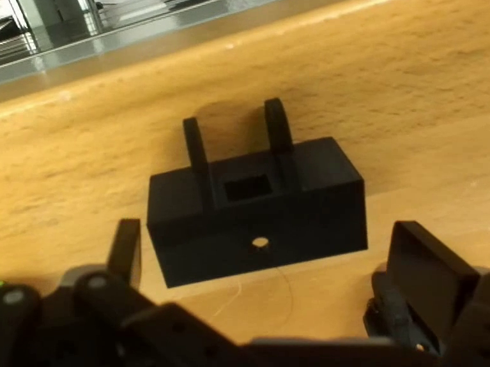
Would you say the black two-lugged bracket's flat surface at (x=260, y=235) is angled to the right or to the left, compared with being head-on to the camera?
right

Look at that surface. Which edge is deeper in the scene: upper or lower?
lower

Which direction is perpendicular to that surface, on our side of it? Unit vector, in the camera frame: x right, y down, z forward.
[0.13, 0.46, -0.88]

